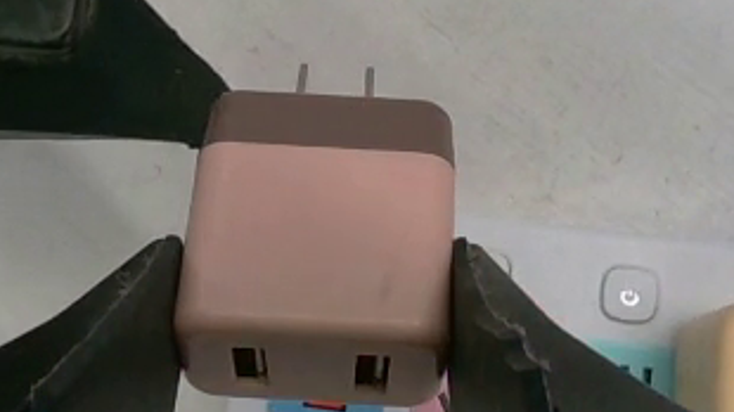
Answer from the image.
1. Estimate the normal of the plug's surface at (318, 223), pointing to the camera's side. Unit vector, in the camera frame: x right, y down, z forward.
[0.03, -0.53, -0.85]
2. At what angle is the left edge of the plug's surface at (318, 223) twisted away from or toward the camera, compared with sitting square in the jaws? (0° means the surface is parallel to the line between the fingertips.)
1 degree toward
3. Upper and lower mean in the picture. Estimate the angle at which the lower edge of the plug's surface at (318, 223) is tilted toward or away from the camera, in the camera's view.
31 degrees toward
